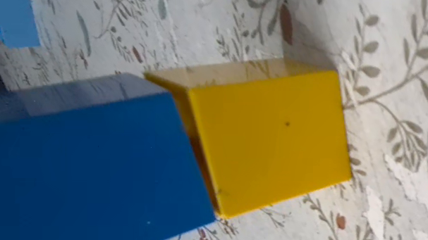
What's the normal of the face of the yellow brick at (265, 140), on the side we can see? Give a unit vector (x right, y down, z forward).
x=0.28, y=0.18, z=-0.94
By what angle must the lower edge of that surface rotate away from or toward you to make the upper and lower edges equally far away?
Turn it toward me by 12 degrees.
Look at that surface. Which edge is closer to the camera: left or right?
The left edge.
